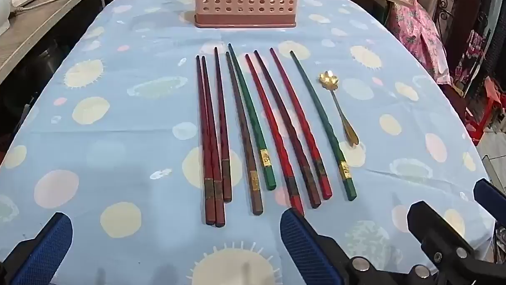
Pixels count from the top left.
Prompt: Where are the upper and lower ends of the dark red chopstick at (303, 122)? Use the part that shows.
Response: (270, 48) and (328, 198)

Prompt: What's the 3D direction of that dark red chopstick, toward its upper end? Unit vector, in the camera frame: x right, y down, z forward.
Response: x=-0.15, y=-0.77, z=0.62

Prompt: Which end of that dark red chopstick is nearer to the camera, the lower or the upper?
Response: Lower.

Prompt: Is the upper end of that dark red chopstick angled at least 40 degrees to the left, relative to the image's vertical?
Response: No.

